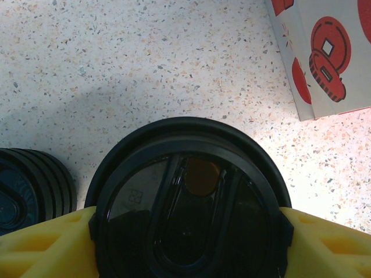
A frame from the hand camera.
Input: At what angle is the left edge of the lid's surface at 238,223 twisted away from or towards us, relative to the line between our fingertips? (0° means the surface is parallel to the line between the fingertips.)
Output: Towards by 3 deg
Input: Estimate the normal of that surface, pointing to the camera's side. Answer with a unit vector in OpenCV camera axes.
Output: (0.02, -0.04, -1.00)
